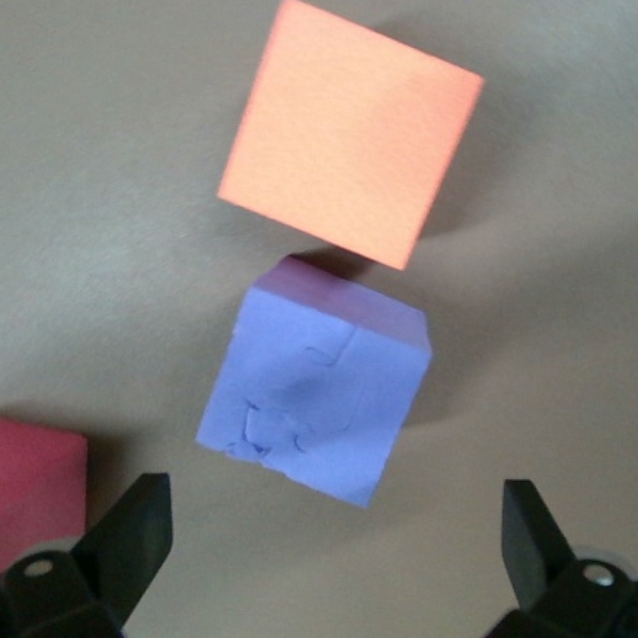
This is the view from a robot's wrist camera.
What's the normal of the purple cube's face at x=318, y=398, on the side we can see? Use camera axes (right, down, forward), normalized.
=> [-0.13, 0.24, -0.96]
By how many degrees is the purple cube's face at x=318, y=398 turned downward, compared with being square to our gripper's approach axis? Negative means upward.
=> 6
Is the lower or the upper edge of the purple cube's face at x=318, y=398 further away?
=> Lower.
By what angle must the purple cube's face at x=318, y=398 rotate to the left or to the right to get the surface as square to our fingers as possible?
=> Turn it 2 deg right.
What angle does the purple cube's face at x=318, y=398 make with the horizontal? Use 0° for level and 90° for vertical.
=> 1 deg.
